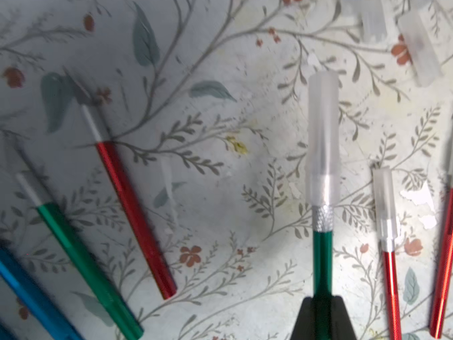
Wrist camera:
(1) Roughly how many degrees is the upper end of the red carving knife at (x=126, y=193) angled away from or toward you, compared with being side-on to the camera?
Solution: Away from me by 7°
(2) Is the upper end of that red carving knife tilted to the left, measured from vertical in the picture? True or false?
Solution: True
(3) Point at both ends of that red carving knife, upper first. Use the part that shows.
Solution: (x=71, y=69) and (x=171, y=296)
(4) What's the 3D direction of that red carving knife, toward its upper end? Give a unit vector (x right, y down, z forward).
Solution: x=-0.35, y=-0.93, z=0.08
